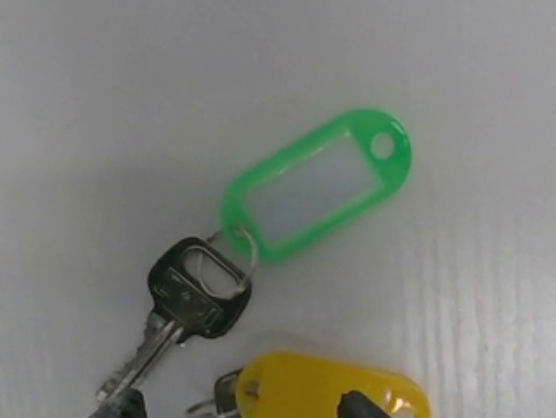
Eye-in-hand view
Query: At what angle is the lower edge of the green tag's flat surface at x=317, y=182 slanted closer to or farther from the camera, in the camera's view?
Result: closer by 3°
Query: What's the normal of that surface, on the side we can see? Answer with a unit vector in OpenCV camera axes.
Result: (-0.02, -0.01, -1.00)
